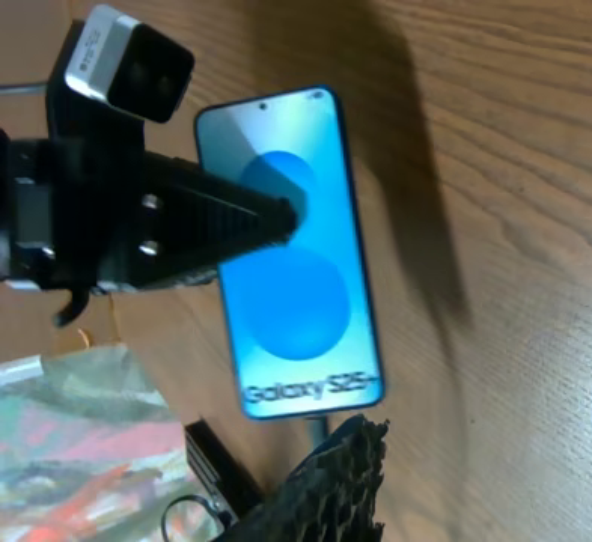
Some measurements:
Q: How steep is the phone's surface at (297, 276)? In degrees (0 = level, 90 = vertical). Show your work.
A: Normal (right, down, forward): (-0.43, 0.03, -0.90)
Up: (-0.87, 0.20, -0.46)
Result: 38°
